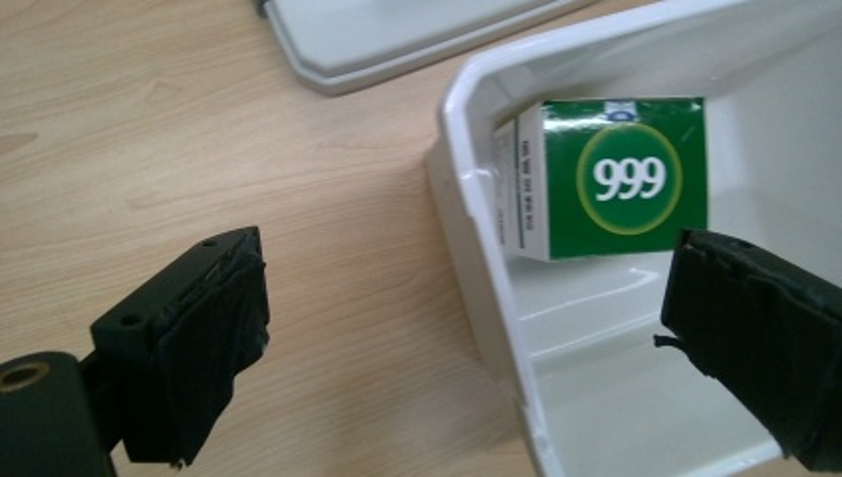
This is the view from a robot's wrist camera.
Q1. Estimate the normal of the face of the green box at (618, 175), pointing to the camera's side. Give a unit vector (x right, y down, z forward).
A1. (0.14, 0.04, -0.99)

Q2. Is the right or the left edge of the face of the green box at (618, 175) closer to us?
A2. left

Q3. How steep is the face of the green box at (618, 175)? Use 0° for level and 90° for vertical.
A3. 0°

